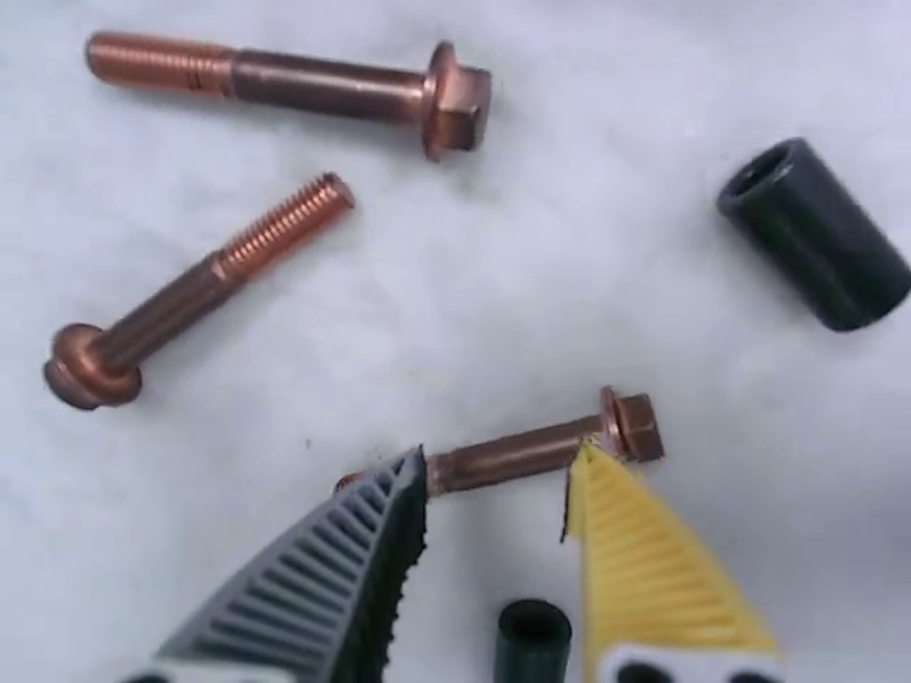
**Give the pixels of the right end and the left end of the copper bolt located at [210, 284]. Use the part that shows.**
[345, 185] and [57, 396]

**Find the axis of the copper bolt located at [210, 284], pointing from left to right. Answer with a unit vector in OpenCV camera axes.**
(0.82, -0.53, -0.22)

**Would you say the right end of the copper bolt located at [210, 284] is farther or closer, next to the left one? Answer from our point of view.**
Closer.

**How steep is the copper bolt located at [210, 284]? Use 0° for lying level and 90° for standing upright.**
1°.

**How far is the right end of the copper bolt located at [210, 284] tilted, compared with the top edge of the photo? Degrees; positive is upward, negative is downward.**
36

